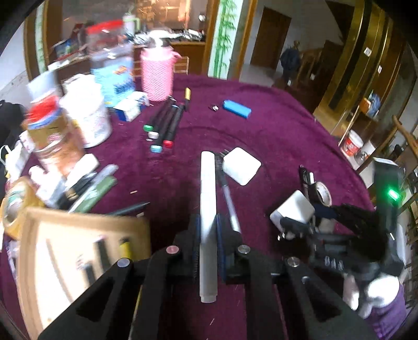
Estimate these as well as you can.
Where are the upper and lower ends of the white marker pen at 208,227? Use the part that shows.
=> 208,151 and 208,303
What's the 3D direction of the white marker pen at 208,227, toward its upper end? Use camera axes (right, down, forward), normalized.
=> x=0.00, y=-0.86, z=0.51
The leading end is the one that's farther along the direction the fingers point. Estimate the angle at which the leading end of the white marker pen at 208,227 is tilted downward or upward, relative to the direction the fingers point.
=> upward by 46 degrees
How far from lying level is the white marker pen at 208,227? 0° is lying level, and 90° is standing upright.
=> 8 degrees
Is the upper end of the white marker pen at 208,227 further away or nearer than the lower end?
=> further away
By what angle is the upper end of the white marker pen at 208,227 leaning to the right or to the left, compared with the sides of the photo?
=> 0 degrees
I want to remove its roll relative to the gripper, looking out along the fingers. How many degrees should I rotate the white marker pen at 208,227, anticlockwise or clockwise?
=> 0 degrees
